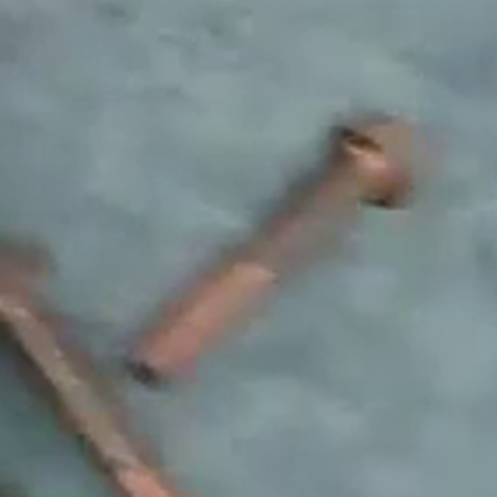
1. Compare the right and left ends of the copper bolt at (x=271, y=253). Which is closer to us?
Left
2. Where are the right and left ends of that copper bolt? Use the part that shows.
(x=410, y=126) and (x=137, y=375)
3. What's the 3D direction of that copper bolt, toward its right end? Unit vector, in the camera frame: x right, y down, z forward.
[0.65, -0.61, 0.46]
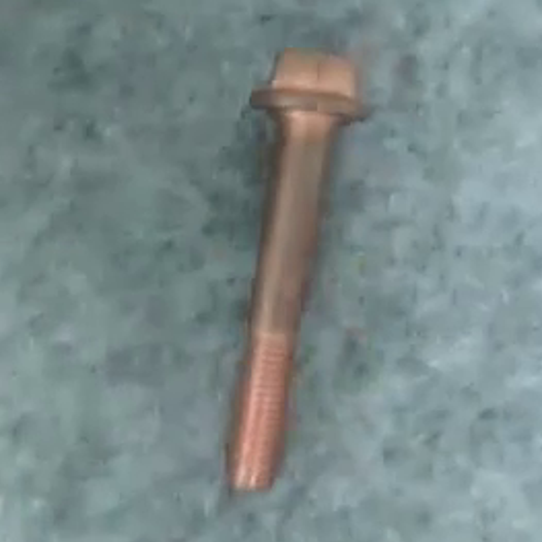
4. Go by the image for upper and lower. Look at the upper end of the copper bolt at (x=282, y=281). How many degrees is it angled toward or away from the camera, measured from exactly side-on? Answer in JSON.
{"direction": "toward", "degrees": 5}
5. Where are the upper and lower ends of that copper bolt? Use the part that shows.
(x=319, y=51) and (x=249, y=492)
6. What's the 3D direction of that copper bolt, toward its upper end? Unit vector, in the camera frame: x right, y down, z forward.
[0.15, -0.99, -0.07]
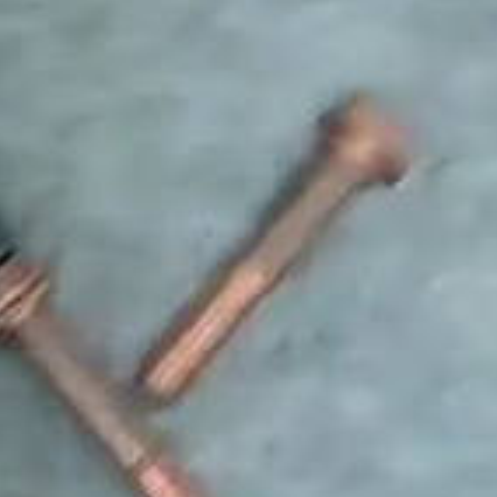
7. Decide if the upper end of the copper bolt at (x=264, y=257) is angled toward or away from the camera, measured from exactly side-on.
Away
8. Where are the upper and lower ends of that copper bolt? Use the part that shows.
(x=390, y=114) and (x=144, y=393)
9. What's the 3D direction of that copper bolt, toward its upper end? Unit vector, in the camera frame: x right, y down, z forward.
[0.60, -0.71, 0.37]
